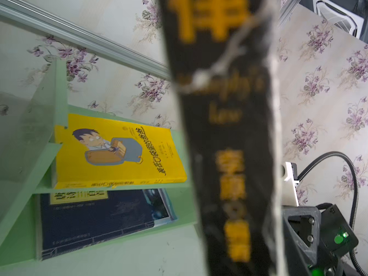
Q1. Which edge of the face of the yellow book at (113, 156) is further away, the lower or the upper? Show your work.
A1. Normal (right, down, forward): [0.51, -0.71, -0.49]
Result: Upper.

